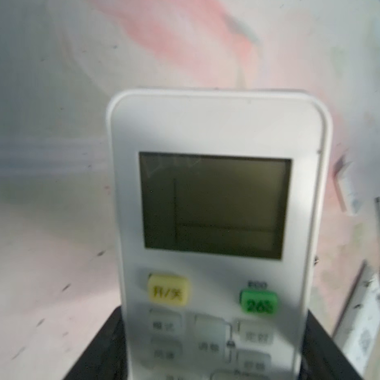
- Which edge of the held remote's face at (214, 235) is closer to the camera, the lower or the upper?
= Upper.
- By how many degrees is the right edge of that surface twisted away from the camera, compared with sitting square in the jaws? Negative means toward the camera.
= -5
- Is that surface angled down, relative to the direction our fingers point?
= Nope.
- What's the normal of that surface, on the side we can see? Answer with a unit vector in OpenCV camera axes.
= (-0.14, 0.37, -0.92)
